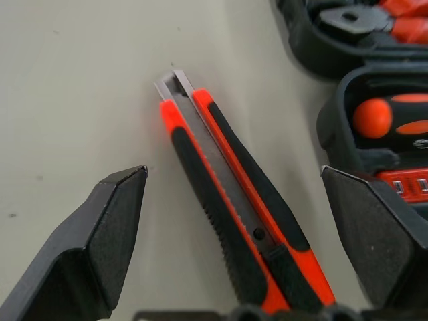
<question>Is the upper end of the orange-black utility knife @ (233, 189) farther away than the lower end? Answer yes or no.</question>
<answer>Yes</answer>
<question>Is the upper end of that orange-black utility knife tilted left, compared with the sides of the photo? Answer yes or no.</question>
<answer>Yes</answer>
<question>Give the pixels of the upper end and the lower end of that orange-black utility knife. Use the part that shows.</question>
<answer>(162, 77) and (312, 316)</answer>
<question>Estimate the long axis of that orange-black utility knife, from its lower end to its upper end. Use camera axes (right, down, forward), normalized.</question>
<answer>(-0.50, -0.80, 0.33)</answer>
